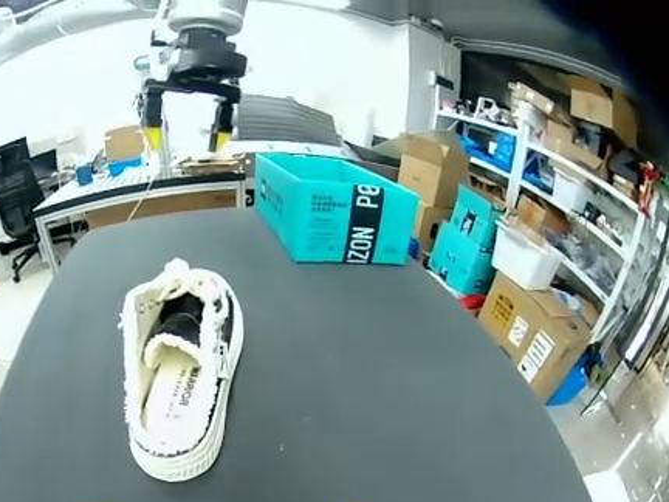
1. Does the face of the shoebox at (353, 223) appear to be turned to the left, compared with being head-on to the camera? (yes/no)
No
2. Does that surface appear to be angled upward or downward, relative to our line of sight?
Downward
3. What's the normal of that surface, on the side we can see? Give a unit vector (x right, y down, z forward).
[0.36, 0.41, -0.84]
